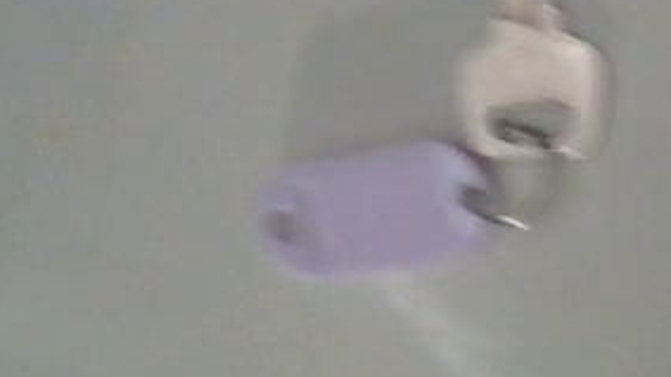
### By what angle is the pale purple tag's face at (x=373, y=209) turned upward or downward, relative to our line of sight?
Down by 4 degrees.

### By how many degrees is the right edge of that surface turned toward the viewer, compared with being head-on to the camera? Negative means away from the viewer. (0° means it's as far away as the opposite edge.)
34

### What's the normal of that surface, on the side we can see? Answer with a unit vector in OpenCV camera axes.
[-0.58, 0.03, -0.81]

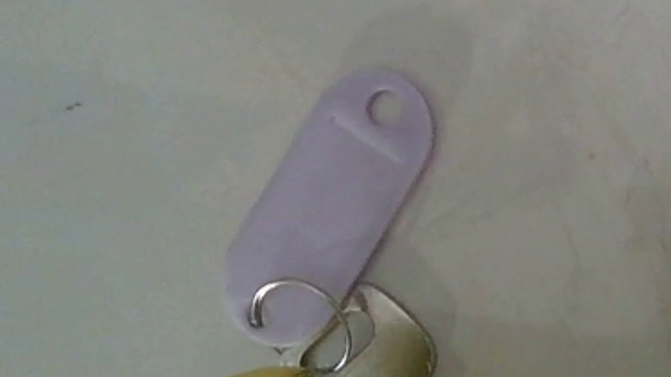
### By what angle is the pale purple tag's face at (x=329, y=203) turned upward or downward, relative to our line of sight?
Up by 1 degree.

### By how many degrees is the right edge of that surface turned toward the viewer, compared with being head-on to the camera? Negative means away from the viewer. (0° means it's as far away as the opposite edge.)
30

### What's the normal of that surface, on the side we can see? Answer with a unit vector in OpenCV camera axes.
[-0.49, -0.03, -0.87]

